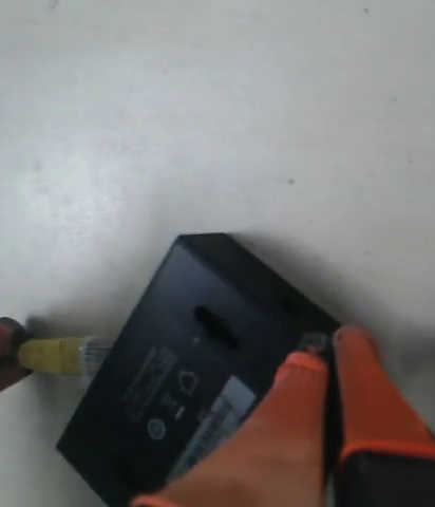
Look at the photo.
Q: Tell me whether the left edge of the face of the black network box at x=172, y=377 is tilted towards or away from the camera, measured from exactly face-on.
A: away
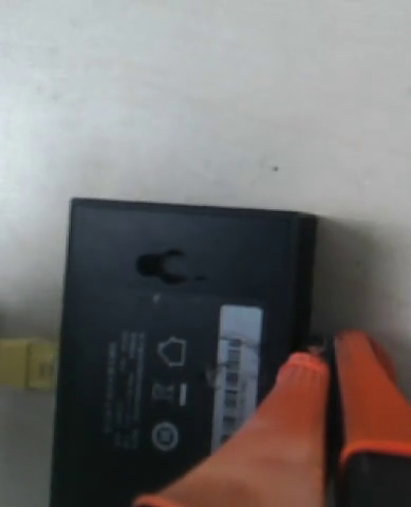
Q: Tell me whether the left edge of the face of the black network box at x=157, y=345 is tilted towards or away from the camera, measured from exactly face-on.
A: away
